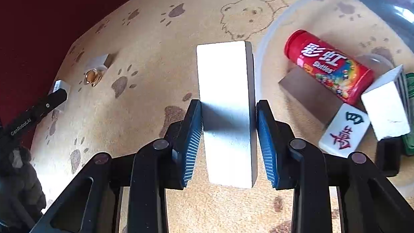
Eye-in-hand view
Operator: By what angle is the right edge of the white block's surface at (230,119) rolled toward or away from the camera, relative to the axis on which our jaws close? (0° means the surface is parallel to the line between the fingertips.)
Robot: Toward by 18 deg.
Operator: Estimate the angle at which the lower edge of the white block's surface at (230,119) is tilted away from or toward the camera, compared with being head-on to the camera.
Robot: Away by 17 deg.
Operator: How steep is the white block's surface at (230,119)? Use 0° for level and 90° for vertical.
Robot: 39 deg.
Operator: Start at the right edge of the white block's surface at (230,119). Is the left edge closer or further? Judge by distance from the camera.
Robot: Further.
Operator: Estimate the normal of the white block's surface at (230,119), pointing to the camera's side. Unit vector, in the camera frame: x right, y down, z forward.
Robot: (-0.42, 0.26, -0.87)
